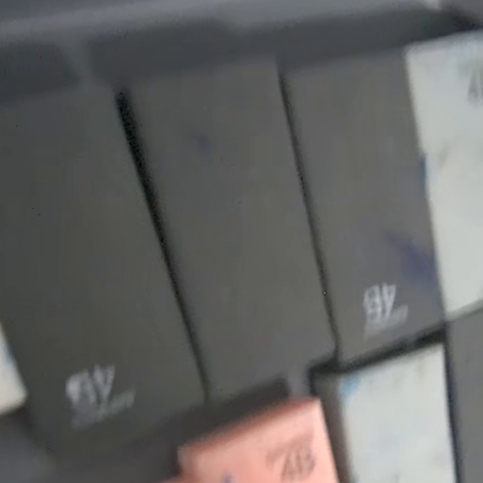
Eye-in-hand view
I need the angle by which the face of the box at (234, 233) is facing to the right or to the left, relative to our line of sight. Right by 28 degrees
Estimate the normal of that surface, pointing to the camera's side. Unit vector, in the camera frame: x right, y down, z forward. (0.48, -0.09, -0.87)
